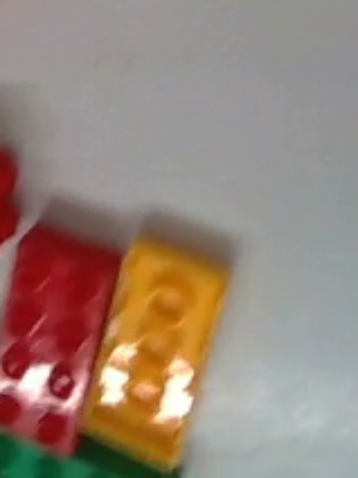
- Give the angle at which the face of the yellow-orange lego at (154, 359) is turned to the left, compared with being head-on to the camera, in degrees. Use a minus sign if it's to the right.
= 9
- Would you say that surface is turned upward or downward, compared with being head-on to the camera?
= down
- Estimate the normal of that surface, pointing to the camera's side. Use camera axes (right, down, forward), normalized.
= [-0.10, 0.37, -0.92]
